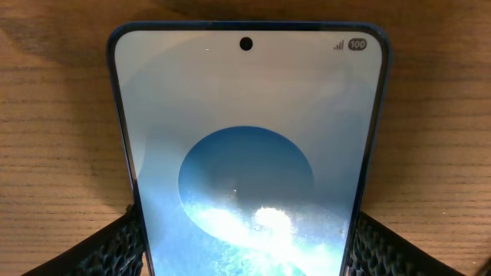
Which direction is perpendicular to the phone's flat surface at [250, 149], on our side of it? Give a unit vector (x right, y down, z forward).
[-0.03, 0.36, -0.93]
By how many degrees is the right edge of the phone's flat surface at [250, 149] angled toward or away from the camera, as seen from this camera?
1° toward the camera
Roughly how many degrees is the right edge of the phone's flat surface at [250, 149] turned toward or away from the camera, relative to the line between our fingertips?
1° toward the camera
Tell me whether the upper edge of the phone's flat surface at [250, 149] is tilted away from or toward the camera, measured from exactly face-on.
toward the camera
